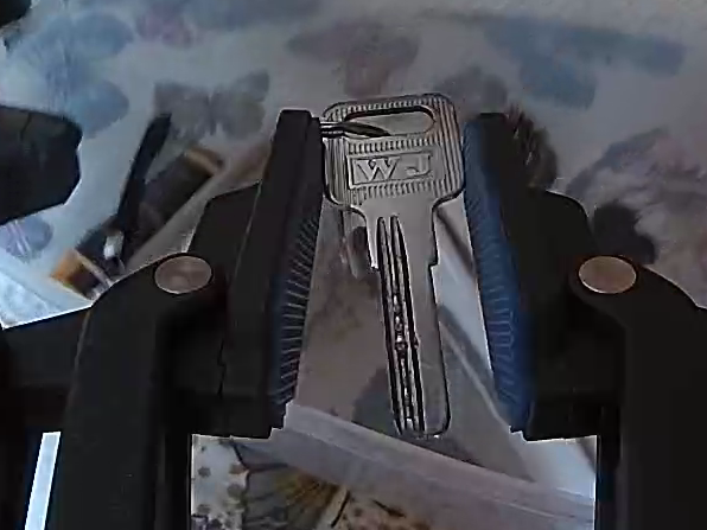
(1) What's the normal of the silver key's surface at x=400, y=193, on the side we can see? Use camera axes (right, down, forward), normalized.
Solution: (-0.05, -0.30, -0.95)
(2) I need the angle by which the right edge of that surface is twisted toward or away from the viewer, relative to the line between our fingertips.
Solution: toward by 1 degree
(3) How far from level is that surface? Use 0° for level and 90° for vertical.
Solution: 16 degrees
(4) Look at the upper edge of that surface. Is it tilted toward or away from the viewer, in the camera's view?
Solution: away
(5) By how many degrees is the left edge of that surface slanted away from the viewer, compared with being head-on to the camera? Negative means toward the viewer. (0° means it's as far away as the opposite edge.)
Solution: 0
